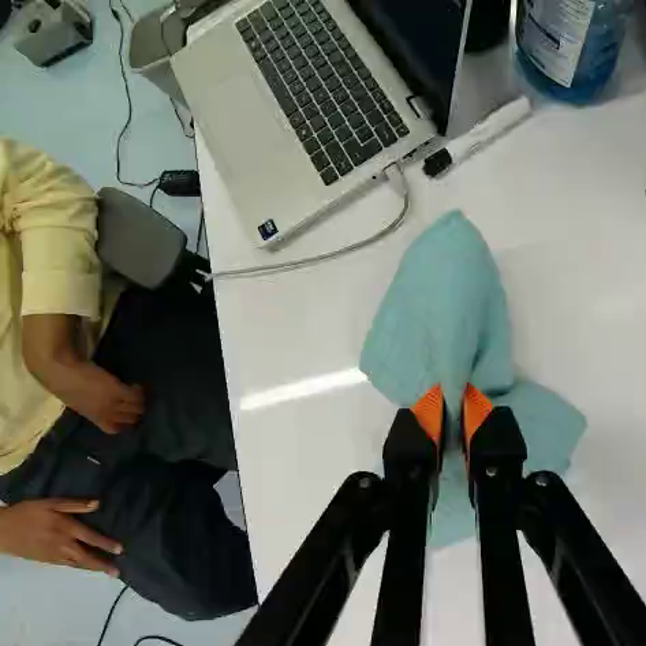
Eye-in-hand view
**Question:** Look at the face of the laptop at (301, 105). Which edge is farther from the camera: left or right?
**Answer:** The left edge.

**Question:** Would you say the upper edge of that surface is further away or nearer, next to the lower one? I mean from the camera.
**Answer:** Further away.

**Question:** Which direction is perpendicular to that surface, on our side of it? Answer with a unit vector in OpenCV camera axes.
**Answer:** x=-0.48, y=-0.20, z=-0.86

